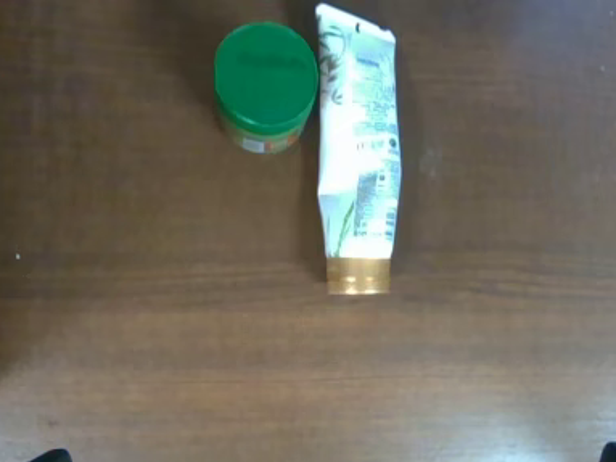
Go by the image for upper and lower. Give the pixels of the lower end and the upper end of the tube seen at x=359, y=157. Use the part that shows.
x=361, y=293 and x=358, y=4
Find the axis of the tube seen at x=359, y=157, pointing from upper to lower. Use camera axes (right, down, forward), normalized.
x=0.00, y=0.99, z=-0.13
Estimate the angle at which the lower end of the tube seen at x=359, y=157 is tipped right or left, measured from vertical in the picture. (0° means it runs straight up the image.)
Right by 1°.
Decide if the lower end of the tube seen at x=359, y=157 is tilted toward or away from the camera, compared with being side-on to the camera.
Toward.
